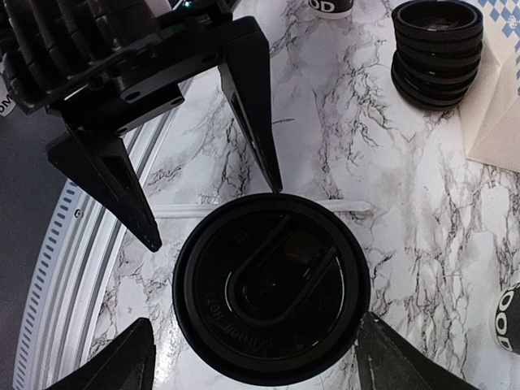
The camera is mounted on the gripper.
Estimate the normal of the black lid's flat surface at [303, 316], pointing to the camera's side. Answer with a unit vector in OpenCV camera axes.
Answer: (-0.07, -0.42, -0.91)
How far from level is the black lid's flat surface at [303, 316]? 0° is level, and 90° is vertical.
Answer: 6 degrees
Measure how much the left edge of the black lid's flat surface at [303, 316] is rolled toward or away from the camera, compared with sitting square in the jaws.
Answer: away from the camera by 5 degrees
